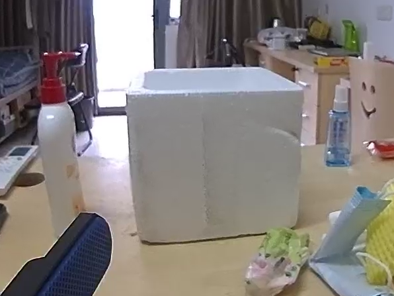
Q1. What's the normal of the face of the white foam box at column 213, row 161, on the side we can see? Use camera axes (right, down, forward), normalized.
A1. (0.11, 0.32, -0.94)

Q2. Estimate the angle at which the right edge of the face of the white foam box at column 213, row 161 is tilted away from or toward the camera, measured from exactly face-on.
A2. away by 9°

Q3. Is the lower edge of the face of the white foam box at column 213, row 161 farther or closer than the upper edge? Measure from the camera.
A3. farther

